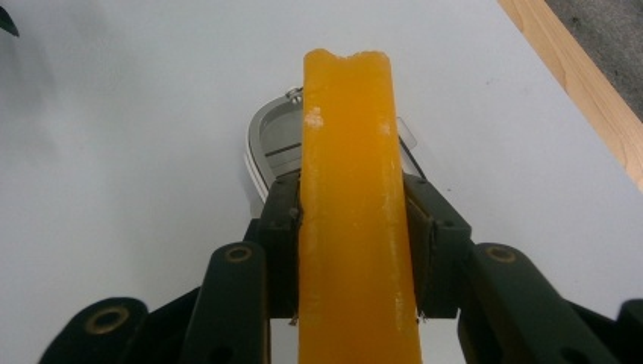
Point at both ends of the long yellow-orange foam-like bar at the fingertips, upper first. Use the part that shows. 338,48 and 365,363
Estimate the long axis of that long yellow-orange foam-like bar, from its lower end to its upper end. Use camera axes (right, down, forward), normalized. (-0.05, -0.93, 0.36)
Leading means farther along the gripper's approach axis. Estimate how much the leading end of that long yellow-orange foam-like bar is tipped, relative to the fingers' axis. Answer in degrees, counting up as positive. 51
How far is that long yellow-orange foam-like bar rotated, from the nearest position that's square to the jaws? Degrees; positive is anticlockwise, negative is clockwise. 4
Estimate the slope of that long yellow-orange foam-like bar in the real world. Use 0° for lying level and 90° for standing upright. 5°
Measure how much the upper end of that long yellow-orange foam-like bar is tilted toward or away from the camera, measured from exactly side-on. 22° away from the camera
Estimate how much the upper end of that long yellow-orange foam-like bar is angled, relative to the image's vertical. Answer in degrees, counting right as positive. -5
